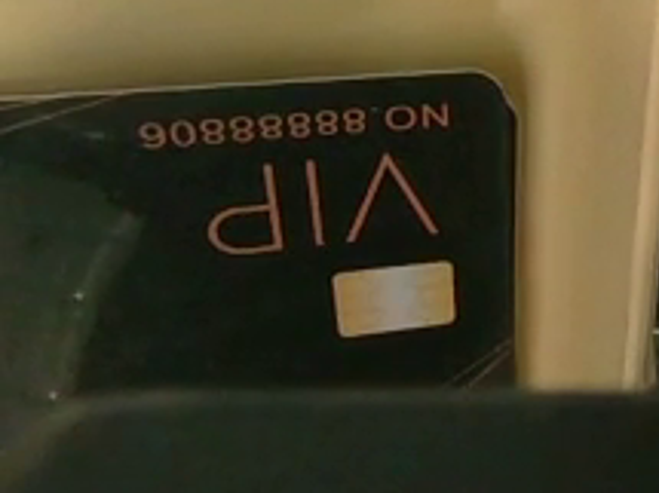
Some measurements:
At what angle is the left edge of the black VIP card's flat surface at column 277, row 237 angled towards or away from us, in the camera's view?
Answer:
3 degrees away from us
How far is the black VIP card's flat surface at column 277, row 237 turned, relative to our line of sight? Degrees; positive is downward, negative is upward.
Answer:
38
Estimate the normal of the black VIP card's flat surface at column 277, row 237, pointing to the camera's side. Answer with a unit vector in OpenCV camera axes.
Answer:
[-0.01, 0.62, -0.79]
